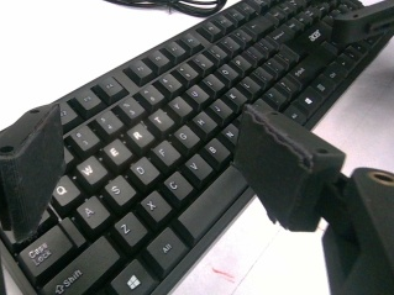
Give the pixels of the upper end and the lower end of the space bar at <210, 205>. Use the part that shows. <241, 173> and <180, 236>
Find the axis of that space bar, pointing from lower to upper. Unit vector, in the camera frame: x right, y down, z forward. (0.60, -0.53, 0.60)
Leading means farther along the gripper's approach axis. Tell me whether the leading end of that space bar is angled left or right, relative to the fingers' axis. right
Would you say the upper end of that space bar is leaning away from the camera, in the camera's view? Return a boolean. true
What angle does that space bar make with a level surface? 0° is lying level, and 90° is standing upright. 1 degree
